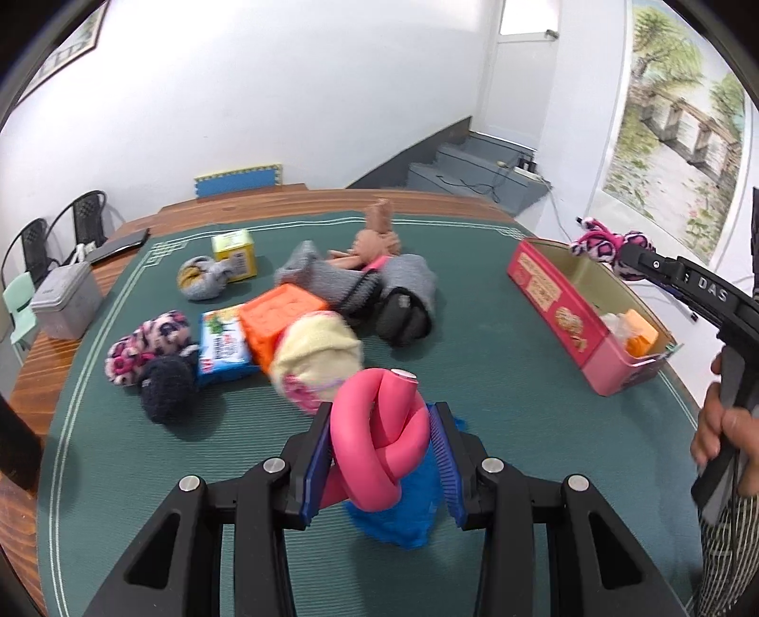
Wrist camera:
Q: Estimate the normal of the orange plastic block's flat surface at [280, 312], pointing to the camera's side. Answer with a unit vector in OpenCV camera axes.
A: x=-0.04, y=-0.81, z=-0.58
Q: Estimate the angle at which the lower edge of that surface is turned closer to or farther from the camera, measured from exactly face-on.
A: closer to the camera by 56°
